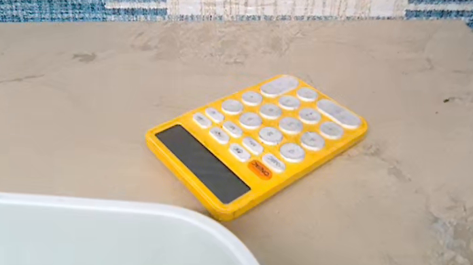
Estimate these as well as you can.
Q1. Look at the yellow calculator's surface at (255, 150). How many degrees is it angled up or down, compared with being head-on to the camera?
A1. Up by 51°.

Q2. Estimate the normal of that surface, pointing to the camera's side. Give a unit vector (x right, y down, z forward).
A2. (0.07, -0.80, -0.60)

